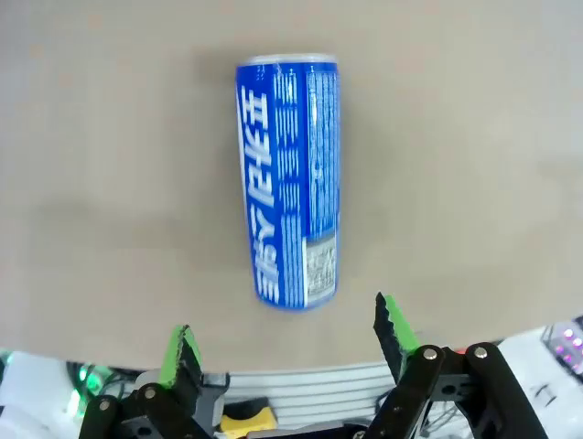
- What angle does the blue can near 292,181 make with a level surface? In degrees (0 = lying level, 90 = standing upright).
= 1 degree
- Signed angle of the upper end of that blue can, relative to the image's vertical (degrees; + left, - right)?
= 2
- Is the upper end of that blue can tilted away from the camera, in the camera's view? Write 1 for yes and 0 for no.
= 0
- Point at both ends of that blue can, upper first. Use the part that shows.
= 288,54 and 296,308
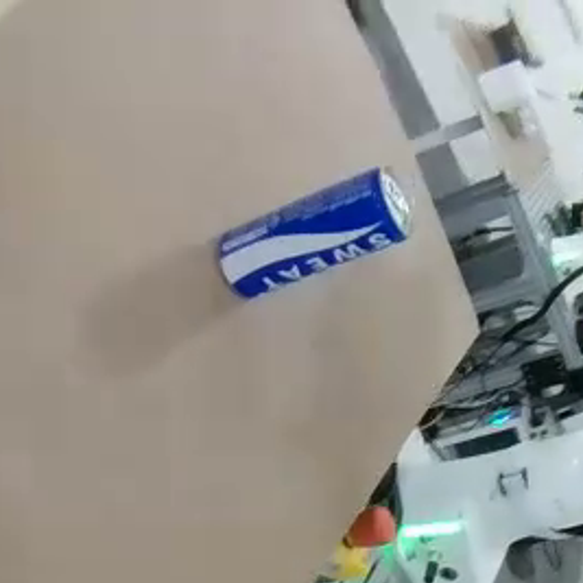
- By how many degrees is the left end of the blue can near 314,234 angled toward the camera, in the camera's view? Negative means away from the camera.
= -21
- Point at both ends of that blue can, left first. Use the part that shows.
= 223,273 and 407,199
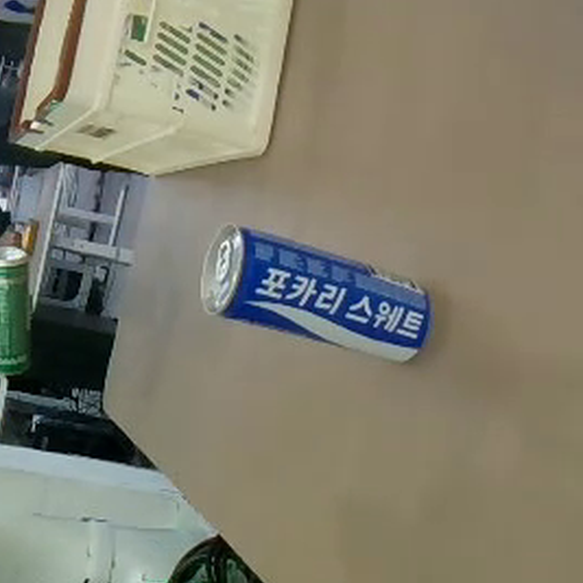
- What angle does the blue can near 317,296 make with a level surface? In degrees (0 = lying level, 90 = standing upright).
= 88 degrees
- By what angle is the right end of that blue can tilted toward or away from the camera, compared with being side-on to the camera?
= Away by 27 degrees
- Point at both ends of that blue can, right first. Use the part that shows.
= 429,330 and 204,265
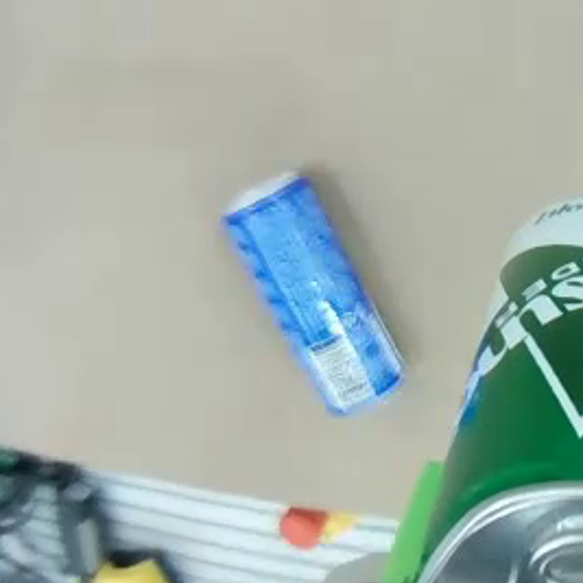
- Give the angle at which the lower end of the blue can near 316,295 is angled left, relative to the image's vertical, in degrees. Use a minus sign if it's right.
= -27
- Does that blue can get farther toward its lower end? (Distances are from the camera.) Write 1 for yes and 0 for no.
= 1
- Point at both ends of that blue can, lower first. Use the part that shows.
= 373,404 and 262,184
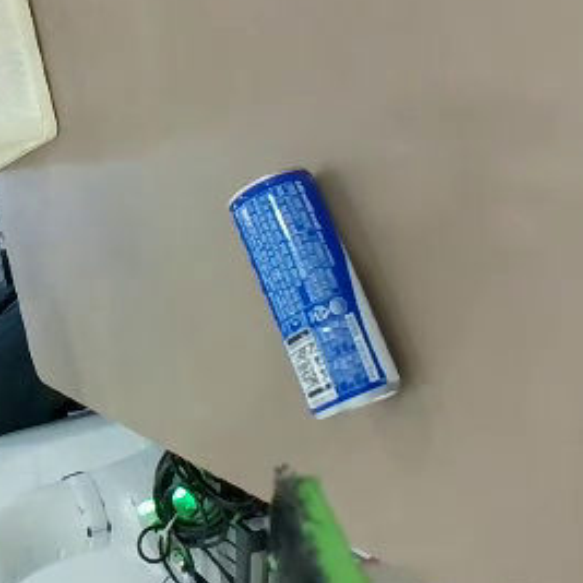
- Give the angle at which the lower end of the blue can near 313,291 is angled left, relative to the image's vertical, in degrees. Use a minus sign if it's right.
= -22
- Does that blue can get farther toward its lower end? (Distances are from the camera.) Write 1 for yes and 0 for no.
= 0
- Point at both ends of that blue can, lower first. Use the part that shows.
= 359,407 and 265,177
